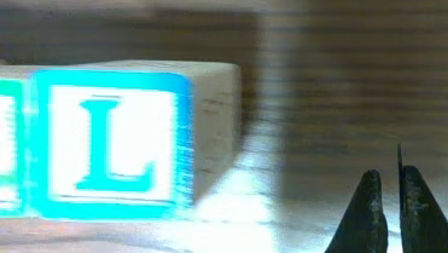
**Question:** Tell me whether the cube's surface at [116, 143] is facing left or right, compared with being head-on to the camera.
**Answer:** Left

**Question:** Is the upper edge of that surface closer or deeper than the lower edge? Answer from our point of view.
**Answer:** Closer

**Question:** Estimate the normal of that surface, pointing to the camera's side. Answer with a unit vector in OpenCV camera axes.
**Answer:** [-0.29, 0.16, -0.94]

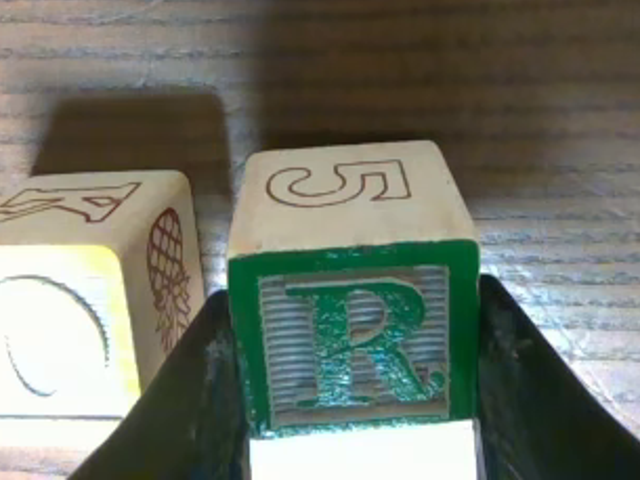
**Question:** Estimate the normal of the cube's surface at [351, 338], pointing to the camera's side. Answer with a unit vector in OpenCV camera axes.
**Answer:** [0.03, 0.47, -0.88]

